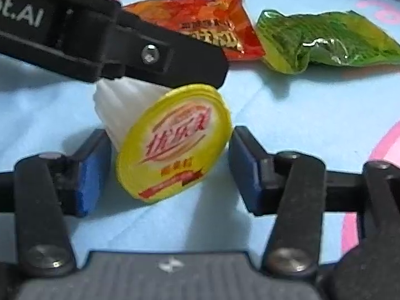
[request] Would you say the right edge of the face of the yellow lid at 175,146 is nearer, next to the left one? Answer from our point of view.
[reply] No.
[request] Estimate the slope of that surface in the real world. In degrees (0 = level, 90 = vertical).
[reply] 89 degrees.
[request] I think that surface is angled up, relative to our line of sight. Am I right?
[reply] No.
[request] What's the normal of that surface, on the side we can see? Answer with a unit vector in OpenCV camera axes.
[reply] [0.53, 0.63, -0.57]
